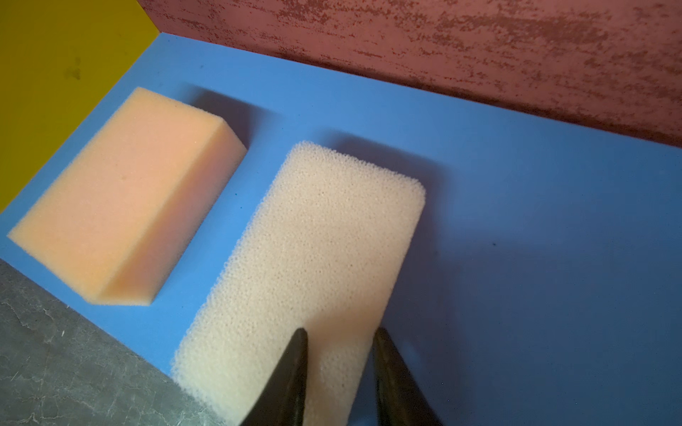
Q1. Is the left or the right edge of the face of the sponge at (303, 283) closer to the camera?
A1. Right.

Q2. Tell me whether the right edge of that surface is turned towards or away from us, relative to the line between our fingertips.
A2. Towards.

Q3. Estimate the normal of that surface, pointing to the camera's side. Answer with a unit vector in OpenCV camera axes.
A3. [-0.13, -0.38, -0.92]

